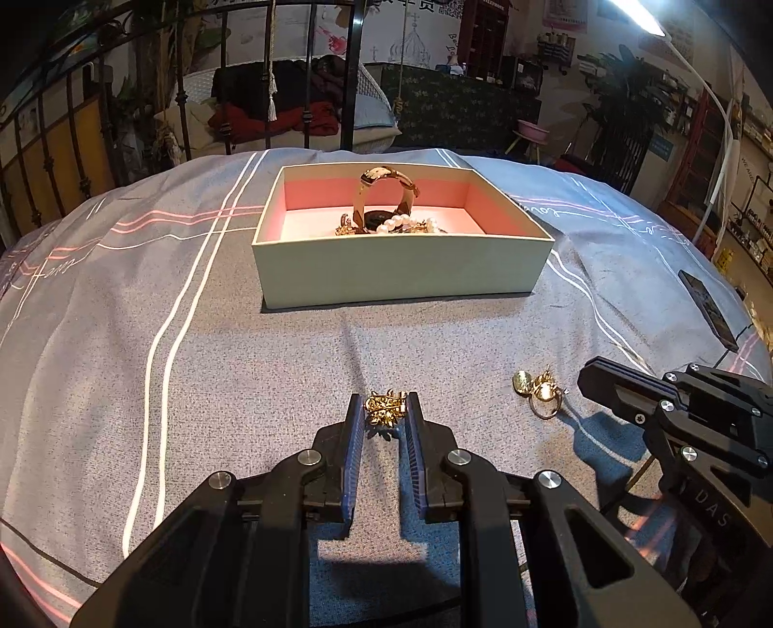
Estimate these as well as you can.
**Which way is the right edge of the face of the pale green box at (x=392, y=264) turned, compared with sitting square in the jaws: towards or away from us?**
away

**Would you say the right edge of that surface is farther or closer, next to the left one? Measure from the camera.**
farther

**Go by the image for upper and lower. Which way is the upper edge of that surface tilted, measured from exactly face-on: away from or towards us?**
towards

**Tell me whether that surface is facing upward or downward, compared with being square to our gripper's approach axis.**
down

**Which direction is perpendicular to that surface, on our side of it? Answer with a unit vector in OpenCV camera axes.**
(0.19, 0.69, -0.70)

